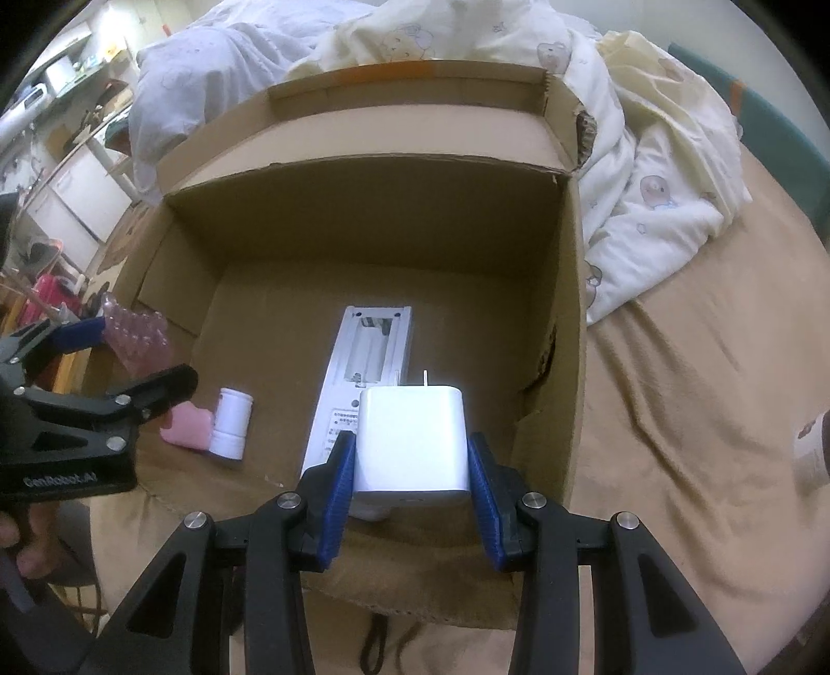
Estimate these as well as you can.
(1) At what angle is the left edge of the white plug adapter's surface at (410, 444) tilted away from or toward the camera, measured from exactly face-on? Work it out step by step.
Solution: Normal (right, down, forward): (-0.02, -0.64, -0.77)
Result: 2 degrees away
